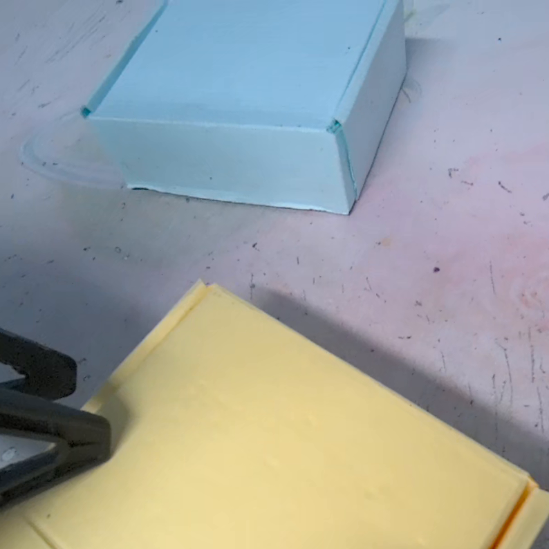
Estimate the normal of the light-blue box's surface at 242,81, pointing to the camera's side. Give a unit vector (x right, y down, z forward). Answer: x=-0.35, y=-0.64, z=-0.69
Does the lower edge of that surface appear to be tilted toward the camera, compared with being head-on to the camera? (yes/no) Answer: Yes.
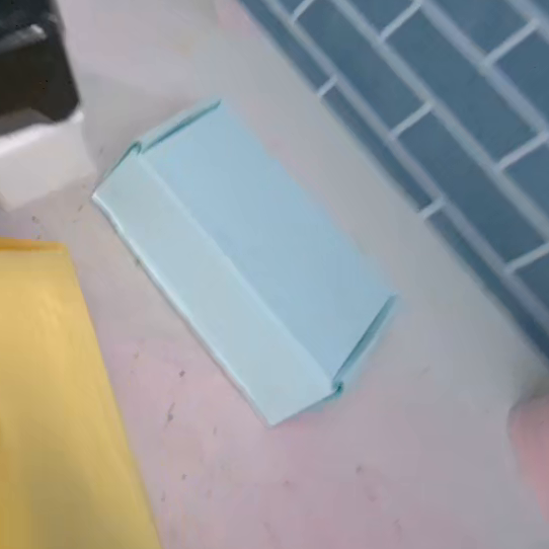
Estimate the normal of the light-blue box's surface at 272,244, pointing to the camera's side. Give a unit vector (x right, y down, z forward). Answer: x=0.66, y=-0.48, z=-0.57
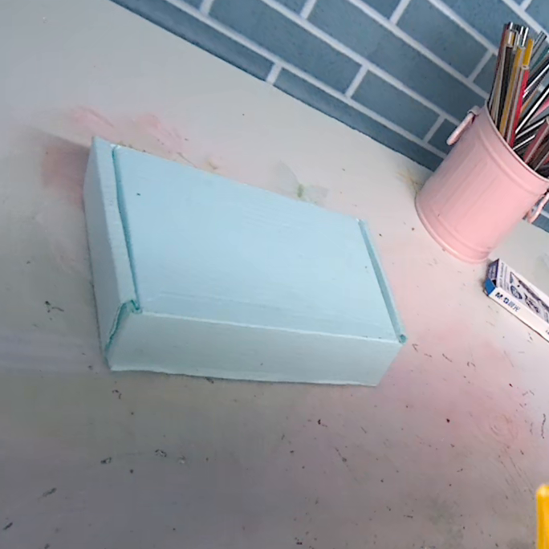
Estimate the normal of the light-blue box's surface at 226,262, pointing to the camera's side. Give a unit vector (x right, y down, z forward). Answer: x=0.41, y=-0.62, z=-0.67
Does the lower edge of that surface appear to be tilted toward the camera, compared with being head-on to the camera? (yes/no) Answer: Yes.
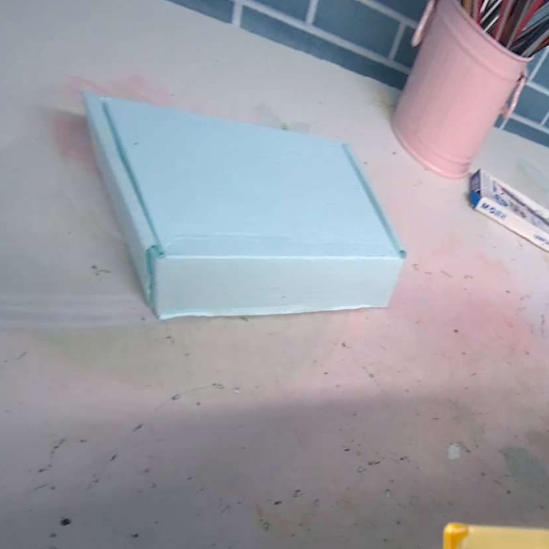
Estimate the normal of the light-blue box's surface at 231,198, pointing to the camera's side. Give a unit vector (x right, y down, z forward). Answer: x=0.23, y=-0.67, z=-0.71
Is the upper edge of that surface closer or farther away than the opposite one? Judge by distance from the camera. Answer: Farther away.
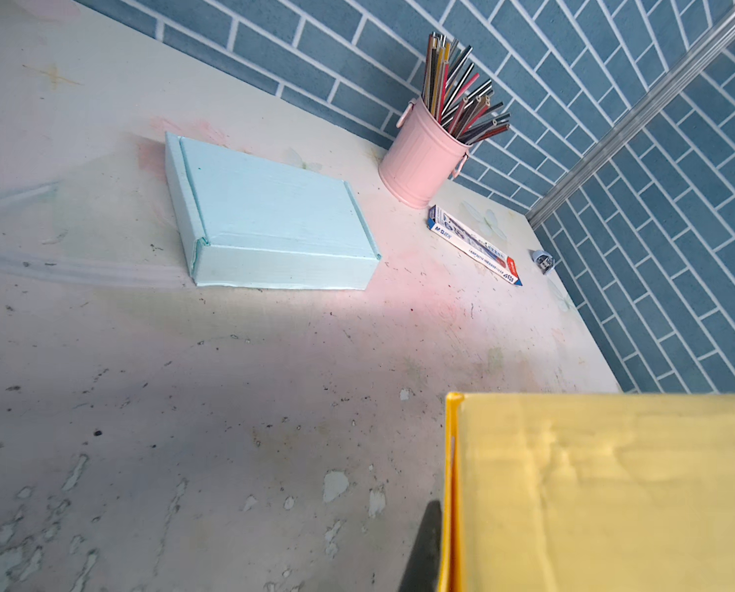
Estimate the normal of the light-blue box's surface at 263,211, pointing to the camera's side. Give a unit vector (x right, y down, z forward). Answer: x=0.47, y=-0.56, z=-0.69
